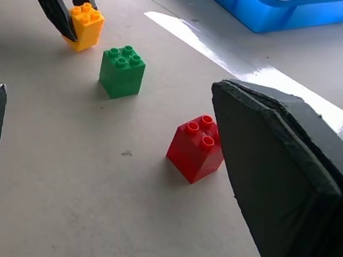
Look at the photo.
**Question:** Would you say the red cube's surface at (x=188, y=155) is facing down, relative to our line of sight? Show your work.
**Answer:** Normal (right, down, forward): [-0.64, 0.22, -0.74]
Result: Yes

